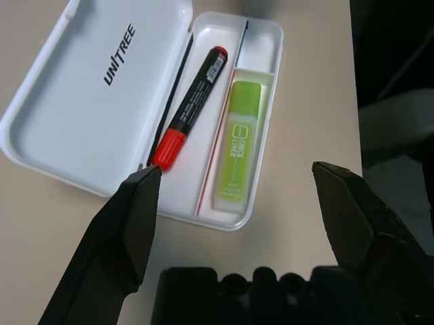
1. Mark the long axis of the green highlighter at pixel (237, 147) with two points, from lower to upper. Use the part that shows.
(230, 211) and (245, 81)
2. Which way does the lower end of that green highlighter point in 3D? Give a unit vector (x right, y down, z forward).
[-0.13, 0.93, -0.36]
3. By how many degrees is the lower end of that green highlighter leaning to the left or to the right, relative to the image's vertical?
7 deg left
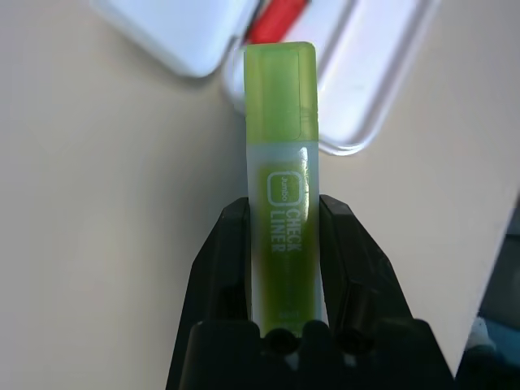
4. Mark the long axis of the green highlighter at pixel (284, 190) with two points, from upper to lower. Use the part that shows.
(280, 43) and (288, 336)
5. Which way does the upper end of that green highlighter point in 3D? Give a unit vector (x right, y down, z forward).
[-0.03, -0.99, -0.10]
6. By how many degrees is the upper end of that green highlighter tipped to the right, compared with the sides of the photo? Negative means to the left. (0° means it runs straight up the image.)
-1
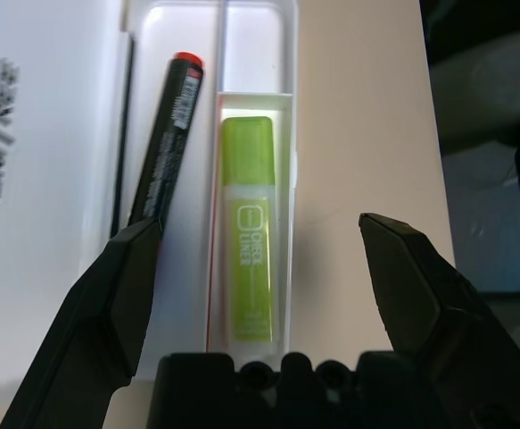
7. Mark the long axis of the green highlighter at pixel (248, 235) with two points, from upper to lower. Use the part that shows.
(245, 117) and (251, 357)
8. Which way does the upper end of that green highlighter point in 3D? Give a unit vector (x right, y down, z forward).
[-0.03, -0.99, 0.15]
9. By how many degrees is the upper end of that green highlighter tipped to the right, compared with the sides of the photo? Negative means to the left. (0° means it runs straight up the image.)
-1
